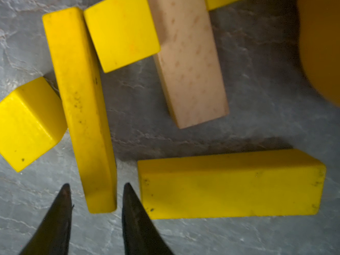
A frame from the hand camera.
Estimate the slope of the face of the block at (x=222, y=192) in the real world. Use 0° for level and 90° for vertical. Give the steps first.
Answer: Normal (right, down, forward): [0.29, 0.42, -0.86]
Up: [0.27, 0.42, -0.87]
Result: 1°.
